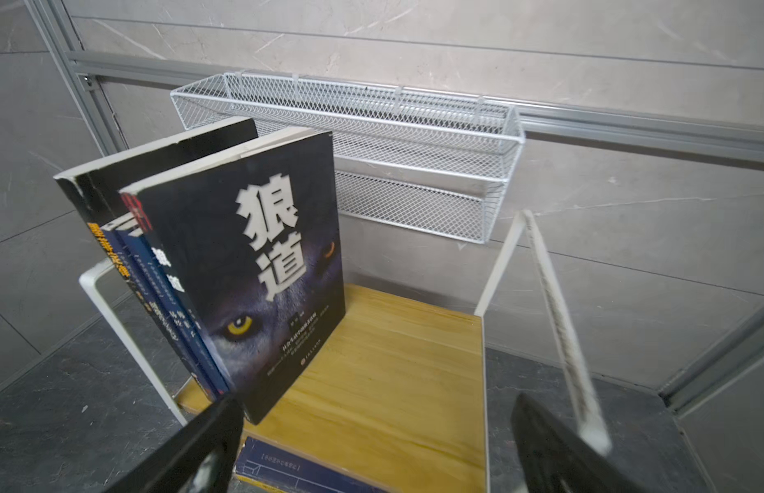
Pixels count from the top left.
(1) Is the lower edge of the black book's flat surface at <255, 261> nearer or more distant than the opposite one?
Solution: more distant
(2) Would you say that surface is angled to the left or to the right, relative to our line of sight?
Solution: to the right
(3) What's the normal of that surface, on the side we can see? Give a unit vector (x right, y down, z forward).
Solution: (0.86, 0.27, -0.43)
